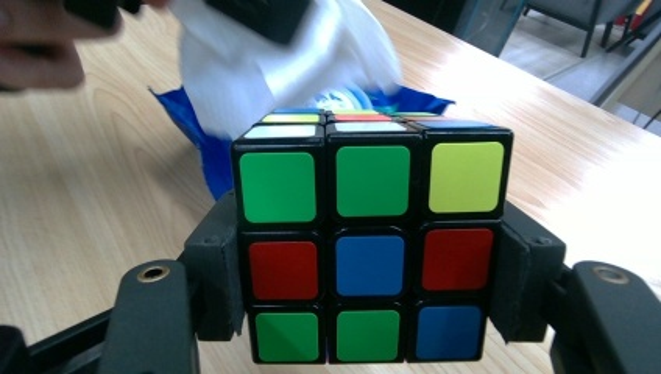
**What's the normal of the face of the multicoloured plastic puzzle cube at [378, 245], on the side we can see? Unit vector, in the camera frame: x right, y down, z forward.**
(0.03, 0.26, -0.96)

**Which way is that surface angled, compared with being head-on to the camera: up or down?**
Down.

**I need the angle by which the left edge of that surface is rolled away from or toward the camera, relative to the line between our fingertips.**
Toward the camera by 1°.

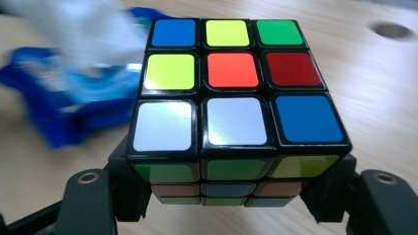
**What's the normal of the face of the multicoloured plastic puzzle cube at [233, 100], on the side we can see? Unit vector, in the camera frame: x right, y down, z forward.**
(0.00, -0.50, -0.87)

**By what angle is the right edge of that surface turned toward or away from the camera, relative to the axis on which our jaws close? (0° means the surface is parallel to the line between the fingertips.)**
Toward the camera by 2°.

